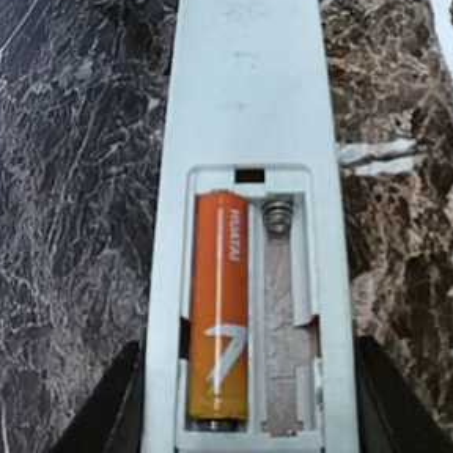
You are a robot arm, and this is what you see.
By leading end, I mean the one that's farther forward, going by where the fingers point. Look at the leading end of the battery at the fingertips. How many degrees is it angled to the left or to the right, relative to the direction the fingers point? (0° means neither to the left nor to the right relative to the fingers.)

1° right

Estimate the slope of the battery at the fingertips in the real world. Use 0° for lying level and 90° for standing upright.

1°

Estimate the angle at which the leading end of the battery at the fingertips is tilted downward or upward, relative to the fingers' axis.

28° up

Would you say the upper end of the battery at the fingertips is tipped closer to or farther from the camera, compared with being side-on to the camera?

farther

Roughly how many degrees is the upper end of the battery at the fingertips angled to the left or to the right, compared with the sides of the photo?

1° right

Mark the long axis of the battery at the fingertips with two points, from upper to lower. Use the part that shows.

(221, 192) and (216, 430)

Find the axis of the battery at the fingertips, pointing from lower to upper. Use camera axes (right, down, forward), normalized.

(0.02, -0.93, 0.38)

